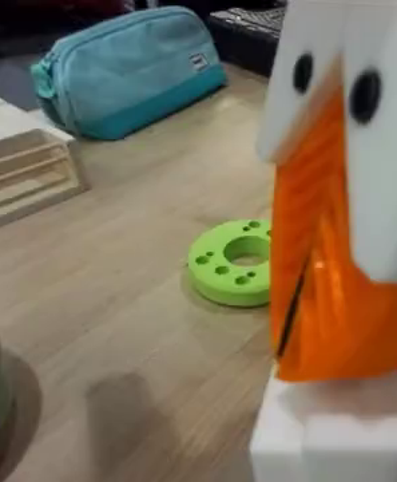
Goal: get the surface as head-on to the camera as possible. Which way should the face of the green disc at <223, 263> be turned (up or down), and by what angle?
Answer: turn it down by 48°
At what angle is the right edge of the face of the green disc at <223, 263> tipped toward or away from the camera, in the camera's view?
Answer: toward by 9°
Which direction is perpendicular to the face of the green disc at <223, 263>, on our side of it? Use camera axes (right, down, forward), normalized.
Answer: (-0.12, -0.77, -0.62)
